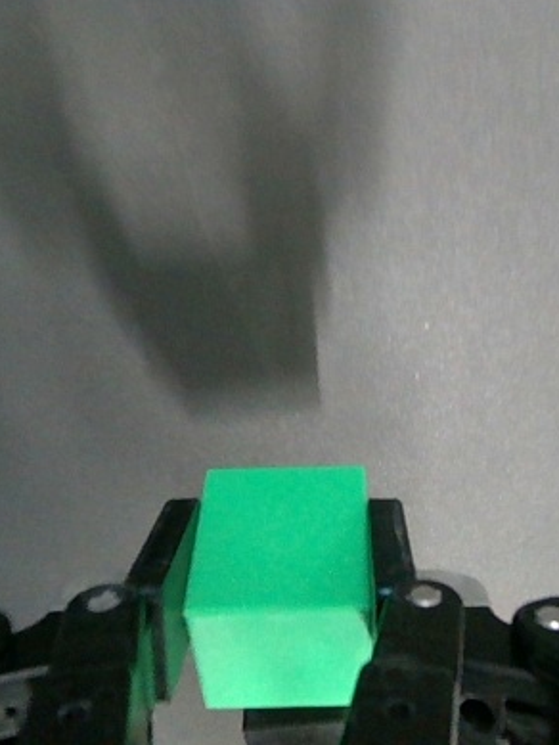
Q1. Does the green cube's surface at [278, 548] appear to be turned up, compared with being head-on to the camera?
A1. Yes

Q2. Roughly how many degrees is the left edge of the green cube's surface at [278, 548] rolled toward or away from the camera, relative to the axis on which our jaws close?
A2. 1° toward

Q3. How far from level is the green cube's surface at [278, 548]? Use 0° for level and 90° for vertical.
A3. 87°

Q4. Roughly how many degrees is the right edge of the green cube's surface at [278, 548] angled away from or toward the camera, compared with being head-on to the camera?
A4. 3° toward

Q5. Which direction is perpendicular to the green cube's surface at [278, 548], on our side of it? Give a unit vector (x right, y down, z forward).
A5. (-0.04, -0.76, -0.65)

